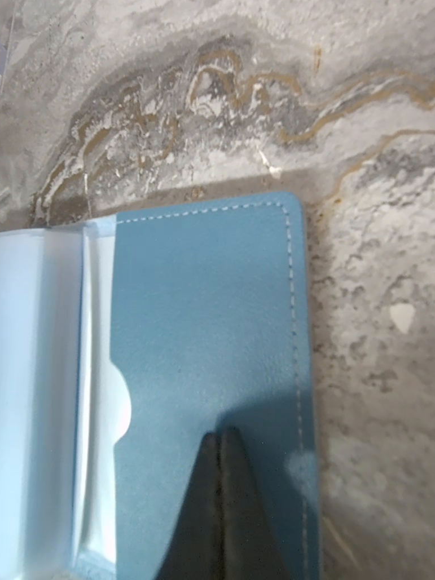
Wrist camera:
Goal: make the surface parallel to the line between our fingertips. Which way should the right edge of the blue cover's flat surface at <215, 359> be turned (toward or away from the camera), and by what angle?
Turn it 27° away from the camera
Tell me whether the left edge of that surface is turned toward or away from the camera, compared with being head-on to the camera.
Away
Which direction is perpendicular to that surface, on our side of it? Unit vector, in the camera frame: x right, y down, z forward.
x=-0.45, y=0.02, z=-0.89
